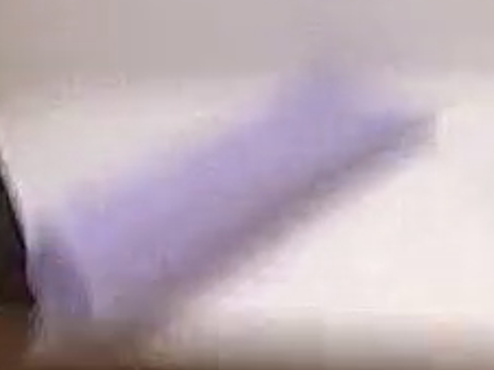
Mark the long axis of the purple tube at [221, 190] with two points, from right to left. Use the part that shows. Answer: [408, 79] and [37, 308]
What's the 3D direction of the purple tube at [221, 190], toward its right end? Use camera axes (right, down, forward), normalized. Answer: (0.69, -0.43, 0.58)
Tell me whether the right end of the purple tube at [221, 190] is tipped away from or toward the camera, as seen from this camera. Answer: away
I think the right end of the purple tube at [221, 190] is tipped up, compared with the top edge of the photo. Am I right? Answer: yes
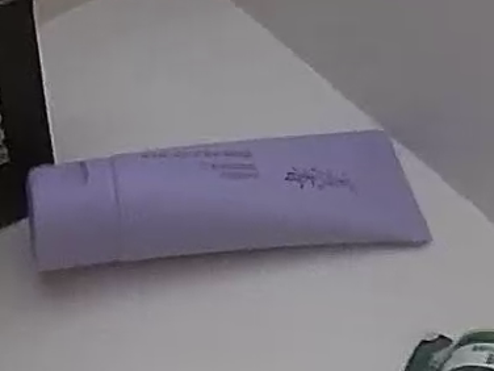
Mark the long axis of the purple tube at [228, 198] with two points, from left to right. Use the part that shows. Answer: [29, 224] and [428, 183]
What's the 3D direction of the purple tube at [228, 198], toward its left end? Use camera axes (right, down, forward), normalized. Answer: (-0.94, 0.07, -0.34)
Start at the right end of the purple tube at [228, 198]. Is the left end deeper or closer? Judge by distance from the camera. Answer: closer
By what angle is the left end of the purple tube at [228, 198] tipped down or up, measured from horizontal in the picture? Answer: down by 6°
